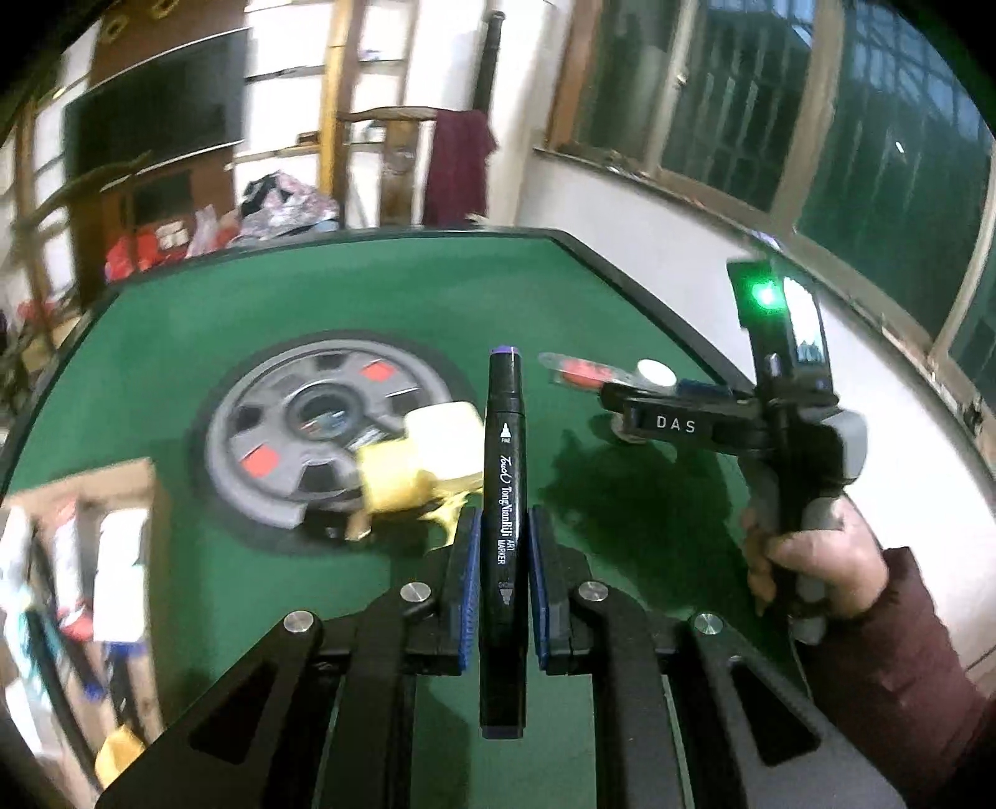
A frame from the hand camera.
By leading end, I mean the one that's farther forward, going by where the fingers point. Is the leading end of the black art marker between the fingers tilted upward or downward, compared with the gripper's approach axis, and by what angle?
Up by 45 deg
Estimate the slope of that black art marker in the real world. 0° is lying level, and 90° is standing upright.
15 deg
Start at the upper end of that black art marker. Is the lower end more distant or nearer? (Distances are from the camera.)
Nearer
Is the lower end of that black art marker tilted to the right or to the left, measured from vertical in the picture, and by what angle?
0 deg
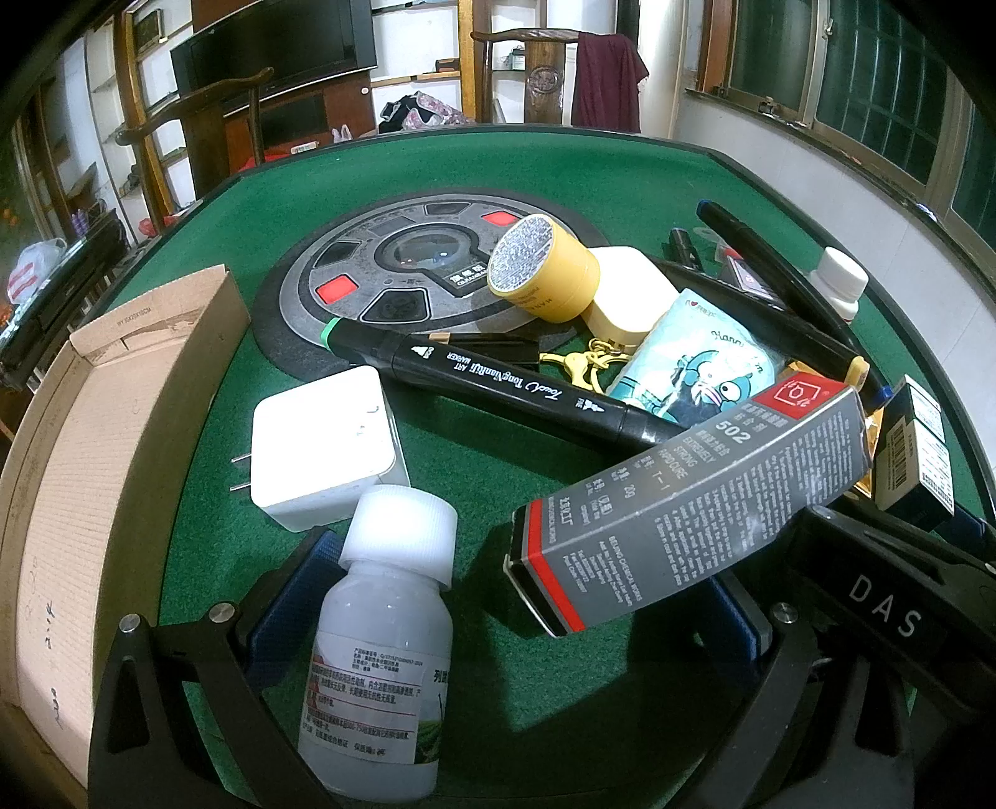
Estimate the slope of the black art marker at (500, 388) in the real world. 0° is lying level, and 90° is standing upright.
1 deg
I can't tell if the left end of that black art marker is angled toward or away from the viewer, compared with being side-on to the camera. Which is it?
Away
